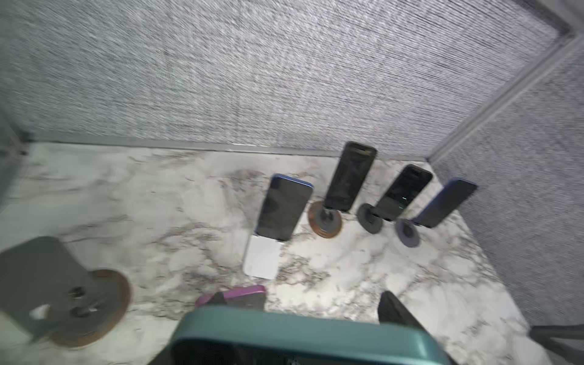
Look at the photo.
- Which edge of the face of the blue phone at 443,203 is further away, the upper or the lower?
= lower
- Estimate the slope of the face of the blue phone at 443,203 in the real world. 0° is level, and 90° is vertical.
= 76 deg
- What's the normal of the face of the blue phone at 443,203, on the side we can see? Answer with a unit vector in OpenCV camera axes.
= [-0.05, 0.63, -0.77]
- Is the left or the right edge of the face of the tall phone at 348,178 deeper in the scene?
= right
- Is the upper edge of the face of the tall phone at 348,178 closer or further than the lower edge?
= closer
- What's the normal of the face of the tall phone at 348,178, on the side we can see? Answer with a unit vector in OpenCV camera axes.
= [0.10, 0.51, -0.86]
